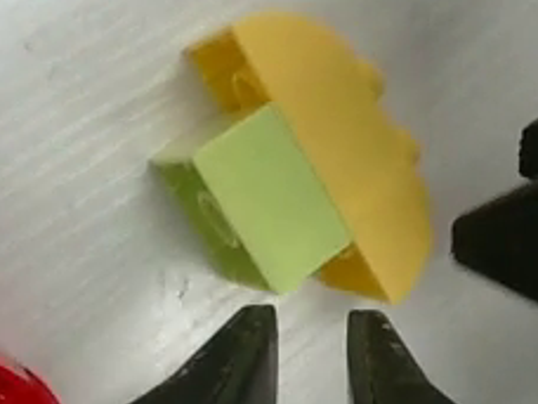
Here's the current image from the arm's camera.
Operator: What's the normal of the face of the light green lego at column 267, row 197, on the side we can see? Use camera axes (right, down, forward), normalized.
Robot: [0.28, 0.03, -0.96]
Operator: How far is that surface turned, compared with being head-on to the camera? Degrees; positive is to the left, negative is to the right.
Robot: -16
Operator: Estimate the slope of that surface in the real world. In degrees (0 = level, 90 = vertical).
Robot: 5 degrees.
